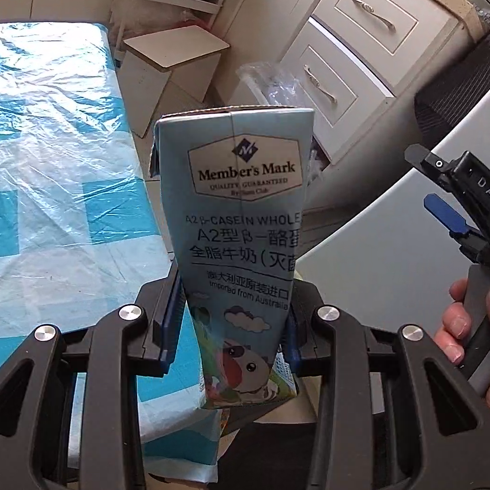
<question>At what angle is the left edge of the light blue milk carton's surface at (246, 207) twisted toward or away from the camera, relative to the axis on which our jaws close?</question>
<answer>Away by 8°</answer>
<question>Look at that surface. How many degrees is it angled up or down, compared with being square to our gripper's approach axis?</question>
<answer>Down by 2°</answer>
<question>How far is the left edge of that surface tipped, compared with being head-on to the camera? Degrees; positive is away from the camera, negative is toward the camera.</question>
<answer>4</answer>
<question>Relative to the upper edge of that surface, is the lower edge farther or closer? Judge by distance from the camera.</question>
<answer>Farther</answer>
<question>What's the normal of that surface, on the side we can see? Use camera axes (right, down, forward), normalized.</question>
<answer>[-0.06, 0.48, -0.88]</answer>
